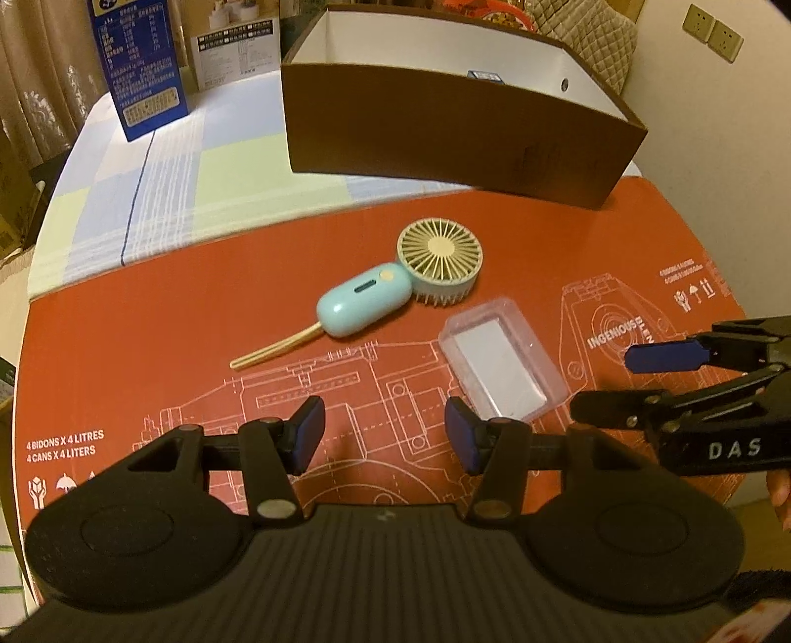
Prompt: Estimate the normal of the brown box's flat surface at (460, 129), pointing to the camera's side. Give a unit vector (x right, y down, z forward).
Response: (-0.01, 0.89, -0.46)

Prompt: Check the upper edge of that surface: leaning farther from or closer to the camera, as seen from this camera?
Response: closer

